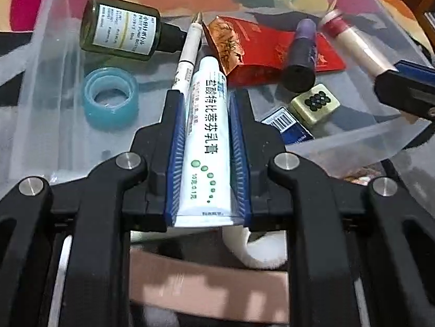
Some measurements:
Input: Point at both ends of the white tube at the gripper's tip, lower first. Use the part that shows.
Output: (204, 228) and (210, 56)
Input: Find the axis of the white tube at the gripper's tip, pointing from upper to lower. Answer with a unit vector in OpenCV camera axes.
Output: [0.00, 0.80, -0.59]
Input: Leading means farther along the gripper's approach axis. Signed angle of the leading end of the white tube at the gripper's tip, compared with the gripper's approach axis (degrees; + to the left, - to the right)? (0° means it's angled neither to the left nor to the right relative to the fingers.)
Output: -2
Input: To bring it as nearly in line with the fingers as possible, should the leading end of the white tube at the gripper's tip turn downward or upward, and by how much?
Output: Turn it 12 degrees downward
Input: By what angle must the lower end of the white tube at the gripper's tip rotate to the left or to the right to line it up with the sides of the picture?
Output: Turn it 2 degrees to the right
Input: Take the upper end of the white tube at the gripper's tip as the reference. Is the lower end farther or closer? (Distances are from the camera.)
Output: Closer
